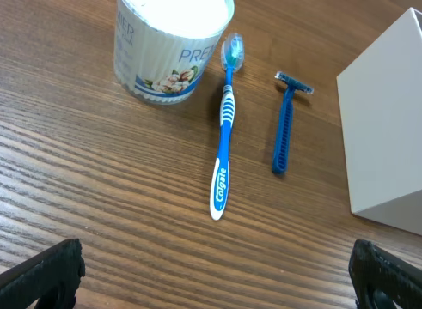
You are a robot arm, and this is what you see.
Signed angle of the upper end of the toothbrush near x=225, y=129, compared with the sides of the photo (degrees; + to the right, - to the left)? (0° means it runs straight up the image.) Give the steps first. Ends: upper x=233, y=33; lower x=217, y=220
Result: 5
